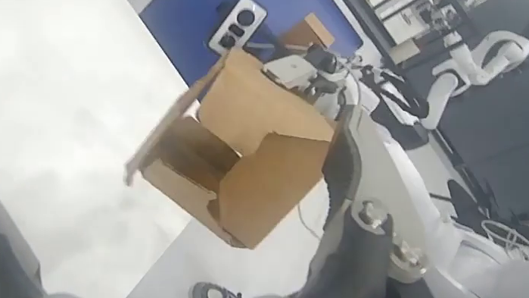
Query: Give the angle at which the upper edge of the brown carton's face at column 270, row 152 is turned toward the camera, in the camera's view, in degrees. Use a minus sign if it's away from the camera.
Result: 23
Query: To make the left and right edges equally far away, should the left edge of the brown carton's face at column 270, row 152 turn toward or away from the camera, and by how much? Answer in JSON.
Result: {"turn": "toward", "degrees": 1}
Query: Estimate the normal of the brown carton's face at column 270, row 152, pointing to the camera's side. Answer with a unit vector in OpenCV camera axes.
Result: [-0.03, 0.39, -0.92]
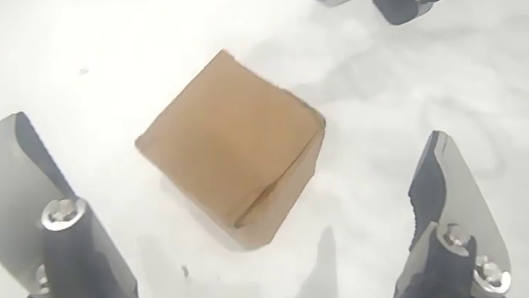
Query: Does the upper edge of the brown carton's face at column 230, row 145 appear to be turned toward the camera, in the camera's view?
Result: Nope
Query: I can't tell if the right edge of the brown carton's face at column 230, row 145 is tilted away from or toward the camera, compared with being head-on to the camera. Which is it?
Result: Toward
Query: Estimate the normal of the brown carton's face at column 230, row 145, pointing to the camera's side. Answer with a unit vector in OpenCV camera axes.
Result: [-0.15, -0.33, -0.93]
